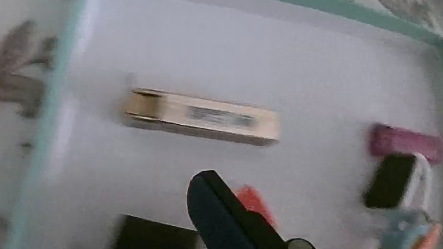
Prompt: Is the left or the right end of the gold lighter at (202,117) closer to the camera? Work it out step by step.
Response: Ends: right (279,132); left (124,102)
Axis, left to right (right, down, forward): (0.95, 0.19, 0.24)
Result: the left end

